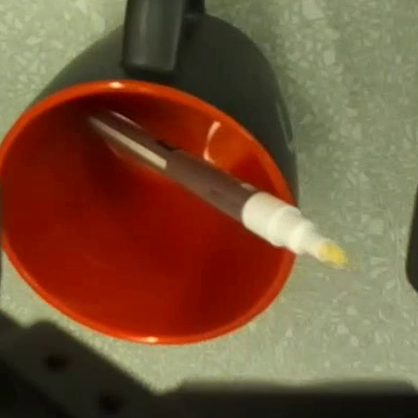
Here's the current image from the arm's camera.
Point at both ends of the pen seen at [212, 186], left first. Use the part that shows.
[90, 115] and [346, 262]

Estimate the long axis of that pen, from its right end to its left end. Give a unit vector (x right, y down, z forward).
(-0.59, -0.37, 0.71)

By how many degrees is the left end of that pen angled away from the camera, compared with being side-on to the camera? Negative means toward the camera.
48

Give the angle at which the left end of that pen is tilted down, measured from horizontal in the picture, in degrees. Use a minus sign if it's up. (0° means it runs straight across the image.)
-30

